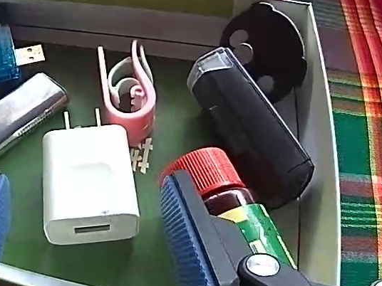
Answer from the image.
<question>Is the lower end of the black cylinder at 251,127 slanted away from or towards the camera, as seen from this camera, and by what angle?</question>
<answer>25° towards</answer>
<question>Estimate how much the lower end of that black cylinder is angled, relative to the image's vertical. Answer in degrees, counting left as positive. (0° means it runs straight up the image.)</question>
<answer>-33</answer>
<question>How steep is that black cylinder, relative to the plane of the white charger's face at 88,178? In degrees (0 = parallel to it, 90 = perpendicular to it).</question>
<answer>3°</answer>
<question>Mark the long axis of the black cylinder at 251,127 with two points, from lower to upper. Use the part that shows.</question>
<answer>297,201 and 203,55</answer>
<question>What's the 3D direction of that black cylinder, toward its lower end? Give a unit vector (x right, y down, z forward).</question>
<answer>(0.44, 0.78, -0.45)</answer>
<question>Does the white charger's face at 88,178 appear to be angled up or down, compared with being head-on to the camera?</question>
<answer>Up</answer>
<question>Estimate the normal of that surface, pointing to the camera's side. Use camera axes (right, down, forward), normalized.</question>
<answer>(0.13, -0.60, -0.79)</answer>
